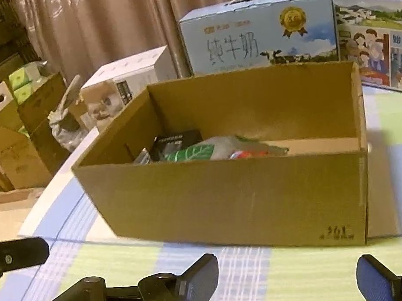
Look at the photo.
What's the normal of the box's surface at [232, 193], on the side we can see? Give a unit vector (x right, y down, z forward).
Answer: [-0.32, 0.61, -0.72]
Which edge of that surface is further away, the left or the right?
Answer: Left.
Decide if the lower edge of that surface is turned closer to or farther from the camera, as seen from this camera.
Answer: Farther.
